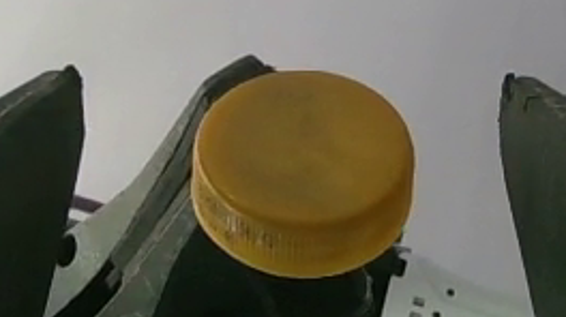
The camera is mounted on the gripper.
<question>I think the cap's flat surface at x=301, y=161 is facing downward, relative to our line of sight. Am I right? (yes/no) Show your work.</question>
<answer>Normal (right, down, forward): [-0.05, -0.55, -0.83]
Result: no</answer>
